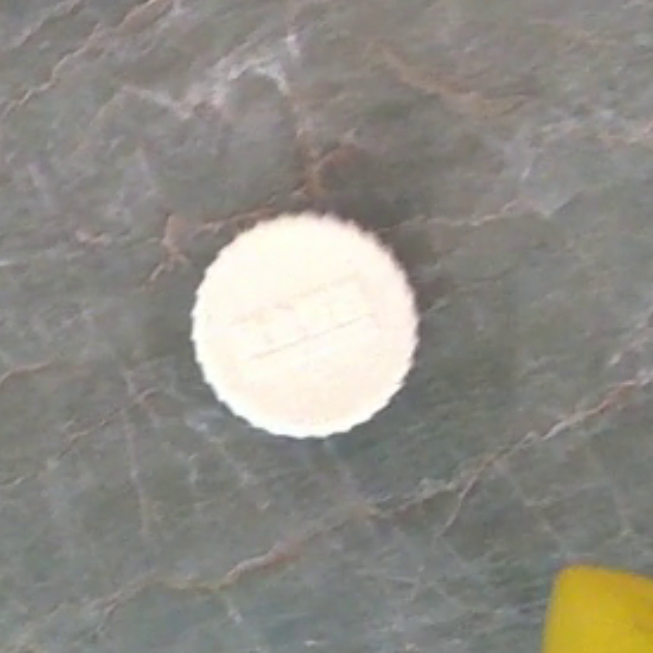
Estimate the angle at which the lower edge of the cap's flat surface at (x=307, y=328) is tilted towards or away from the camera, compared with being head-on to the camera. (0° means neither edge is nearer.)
Away from the camera by 7 deg
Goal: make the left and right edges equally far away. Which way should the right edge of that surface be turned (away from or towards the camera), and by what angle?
Turn it away from the camera by 3 deg
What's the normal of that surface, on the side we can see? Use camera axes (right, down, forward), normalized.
[-0.03, 0.11, -0.99]
